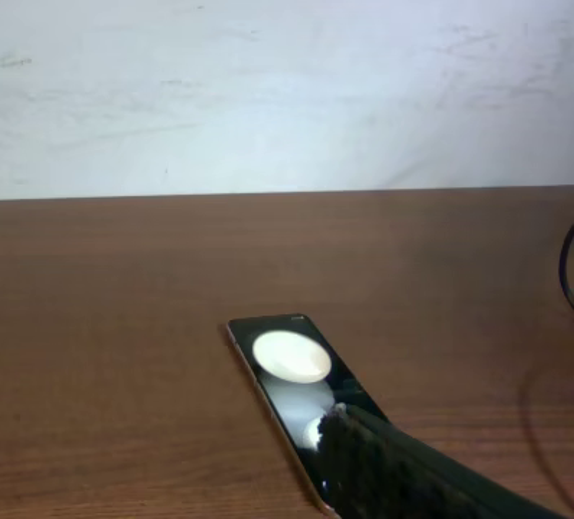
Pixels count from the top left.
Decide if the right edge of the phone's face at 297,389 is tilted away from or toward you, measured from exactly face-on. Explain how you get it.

Normal (right, down, forward): [0.19, -0.84, -0.51]
Result: Away.

